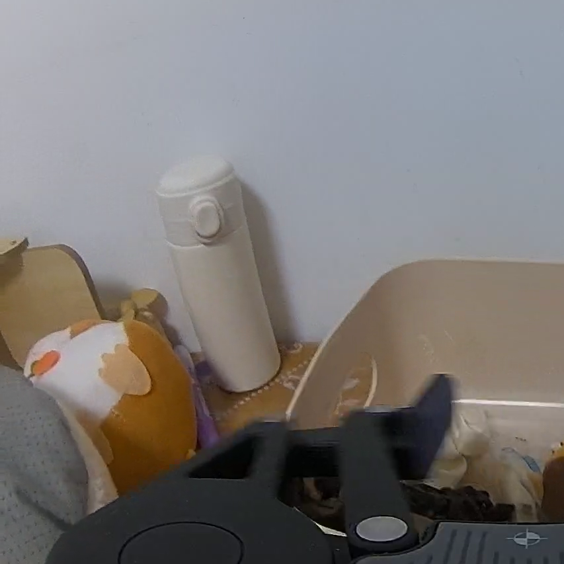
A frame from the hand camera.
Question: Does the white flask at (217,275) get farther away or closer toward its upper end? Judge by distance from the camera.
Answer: Closer.

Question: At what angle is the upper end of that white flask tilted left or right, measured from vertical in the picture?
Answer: 15 degrees left.

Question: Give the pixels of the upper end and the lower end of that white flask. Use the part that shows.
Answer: (192,158) and (254,388)

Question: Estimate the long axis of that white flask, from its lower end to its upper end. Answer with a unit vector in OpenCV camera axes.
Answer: (-0.19, -0.85, -0.50)

